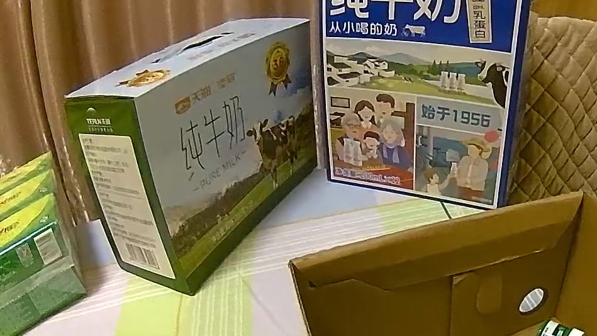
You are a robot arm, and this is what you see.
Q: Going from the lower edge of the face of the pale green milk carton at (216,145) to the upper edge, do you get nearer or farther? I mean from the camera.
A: nearer
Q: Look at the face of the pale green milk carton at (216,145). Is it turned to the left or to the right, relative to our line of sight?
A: right
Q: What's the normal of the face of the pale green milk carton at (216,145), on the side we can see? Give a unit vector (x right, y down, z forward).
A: x=0.84, y=0.14, z=-0.52
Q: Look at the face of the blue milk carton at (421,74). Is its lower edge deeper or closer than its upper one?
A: deeper
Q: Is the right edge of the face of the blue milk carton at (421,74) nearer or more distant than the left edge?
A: nearer
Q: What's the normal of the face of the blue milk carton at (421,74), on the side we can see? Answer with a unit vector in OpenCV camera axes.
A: x=-0.53, y=0.44, z=-0.73
